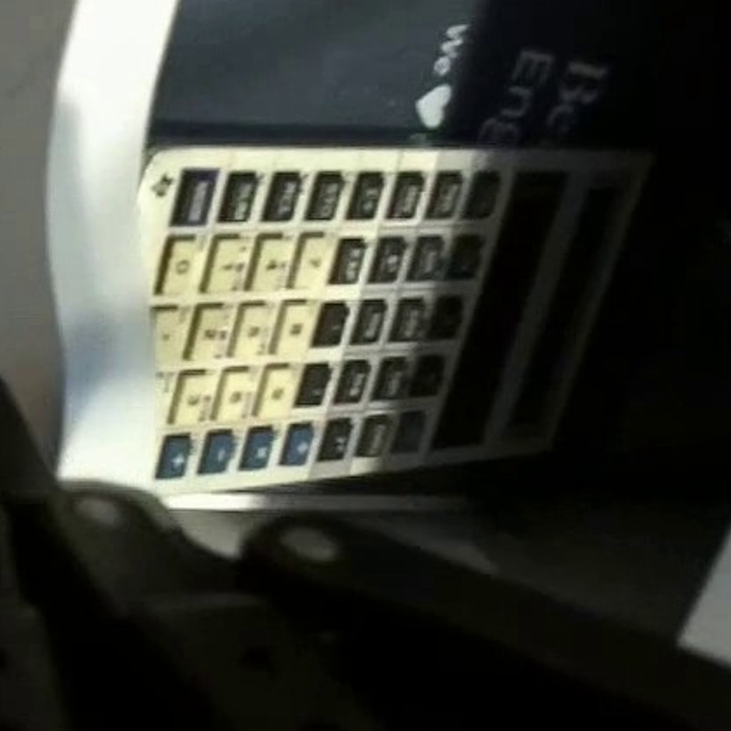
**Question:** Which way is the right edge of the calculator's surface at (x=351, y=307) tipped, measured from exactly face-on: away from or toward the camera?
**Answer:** away

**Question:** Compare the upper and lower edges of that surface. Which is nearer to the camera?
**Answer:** upper

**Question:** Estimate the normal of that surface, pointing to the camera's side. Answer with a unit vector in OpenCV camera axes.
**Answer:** x=0.72, y=0.38, z=-0.58

